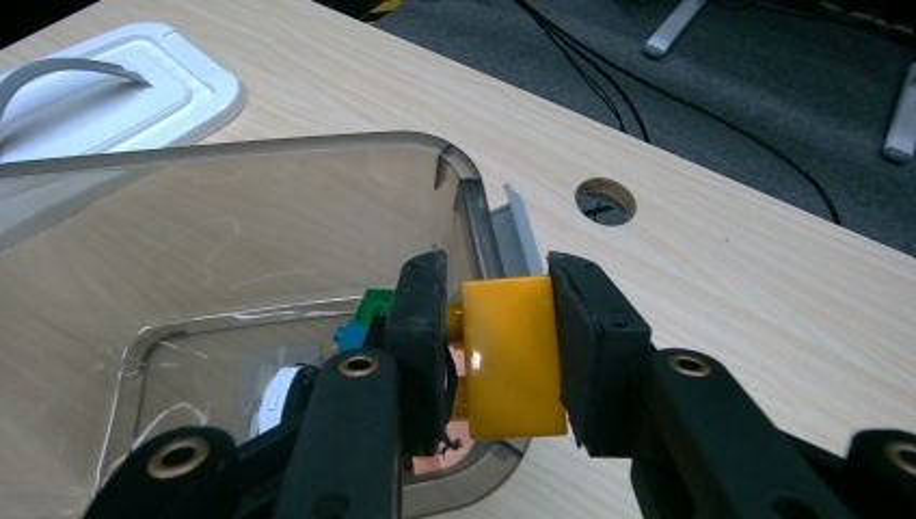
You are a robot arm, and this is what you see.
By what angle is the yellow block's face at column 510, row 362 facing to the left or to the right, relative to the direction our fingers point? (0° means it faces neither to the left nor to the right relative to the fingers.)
4° left

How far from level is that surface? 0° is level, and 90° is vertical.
22°

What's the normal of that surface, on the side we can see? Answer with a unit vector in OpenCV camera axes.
x=-0.05, y=-0.18, z=-0.98

